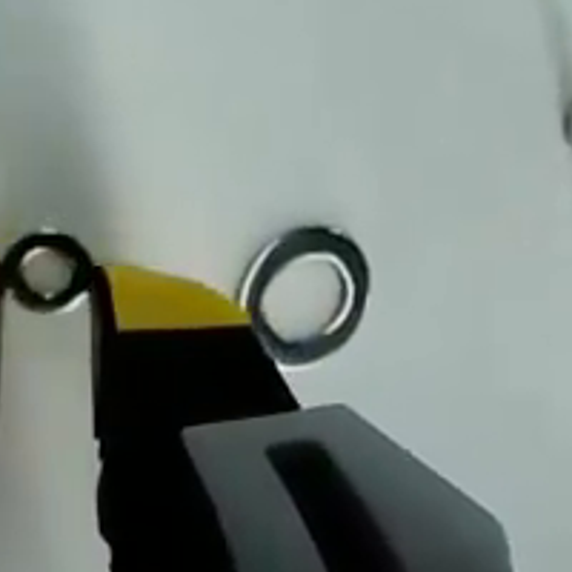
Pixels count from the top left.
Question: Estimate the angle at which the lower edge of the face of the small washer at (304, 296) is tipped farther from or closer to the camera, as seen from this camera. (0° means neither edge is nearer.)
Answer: 16 deg farther

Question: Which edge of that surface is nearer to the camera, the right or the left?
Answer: Left

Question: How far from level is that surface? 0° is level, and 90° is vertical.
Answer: 1 deg

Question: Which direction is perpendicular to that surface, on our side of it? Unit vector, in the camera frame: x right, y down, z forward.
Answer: x=0.42, y=0.24, z=-0.88

